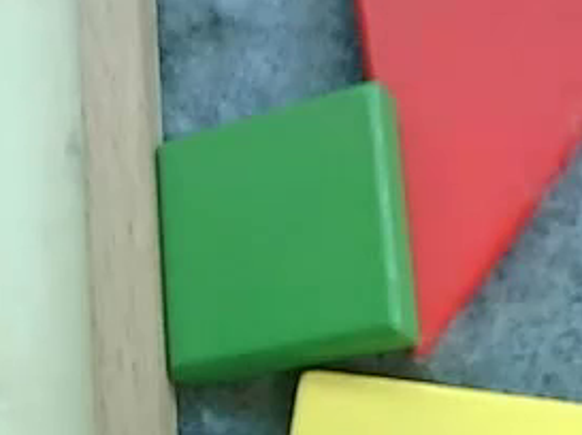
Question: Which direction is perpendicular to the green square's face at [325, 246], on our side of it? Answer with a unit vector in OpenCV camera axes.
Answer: x=-0.43, y=-0.33, z=-0.84

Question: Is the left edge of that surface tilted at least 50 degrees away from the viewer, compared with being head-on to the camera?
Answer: no

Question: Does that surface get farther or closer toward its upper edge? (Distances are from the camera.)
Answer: farther

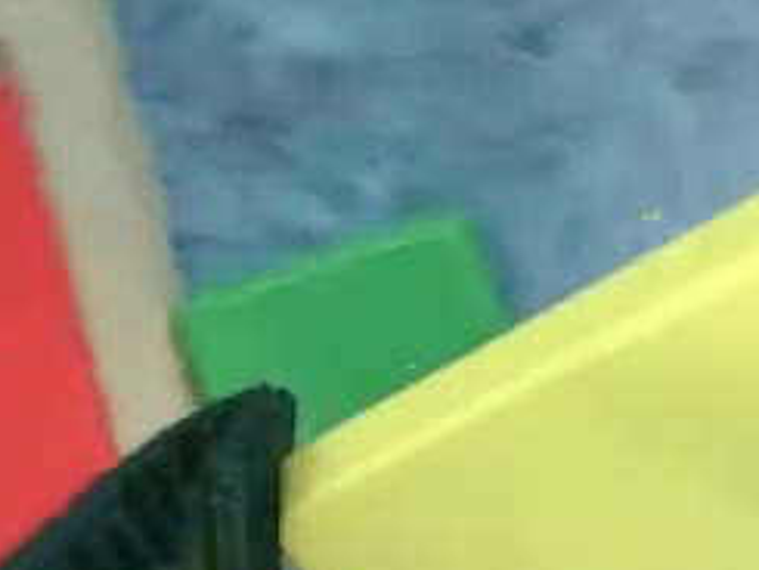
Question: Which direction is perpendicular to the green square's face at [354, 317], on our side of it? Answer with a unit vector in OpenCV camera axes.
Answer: x=-0.16, y=0.24, z=-0.96

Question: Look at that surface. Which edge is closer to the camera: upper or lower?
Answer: upper

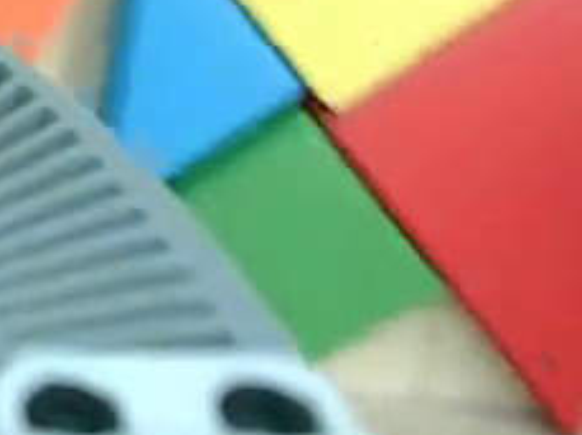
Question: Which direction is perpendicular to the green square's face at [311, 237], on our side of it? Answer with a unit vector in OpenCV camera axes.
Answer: x=0.30, y=0.54, z=-0.79

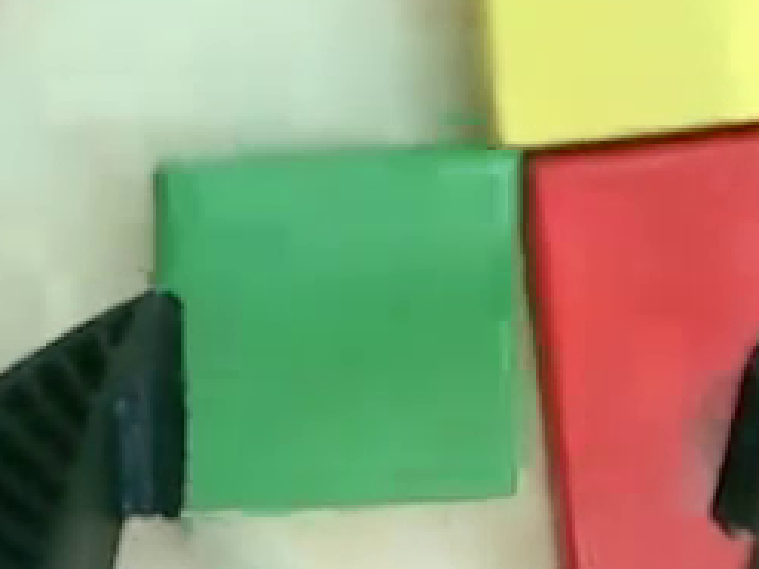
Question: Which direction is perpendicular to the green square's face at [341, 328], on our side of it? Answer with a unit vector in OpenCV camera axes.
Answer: x=0.05, y=0.26, z=-0.96

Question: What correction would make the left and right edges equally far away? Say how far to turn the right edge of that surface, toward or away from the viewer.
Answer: turn it toward the viewer by 1 degree

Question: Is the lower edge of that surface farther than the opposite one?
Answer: yes

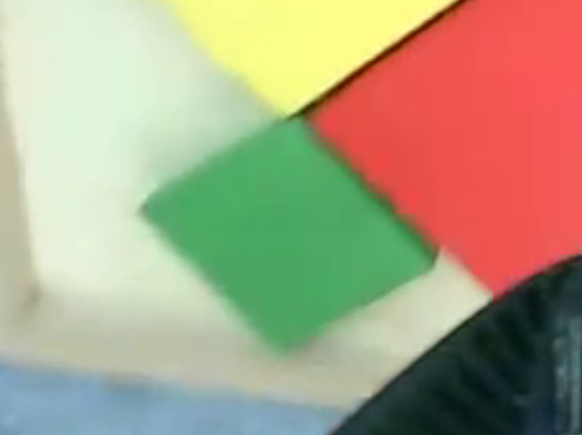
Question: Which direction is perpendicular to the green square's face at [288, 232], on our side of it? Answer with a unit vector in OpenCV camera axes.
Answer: x=-0.34, y=0.55, z=-0.76

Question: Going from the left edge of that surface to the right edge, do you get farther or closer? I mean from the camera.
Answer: closer

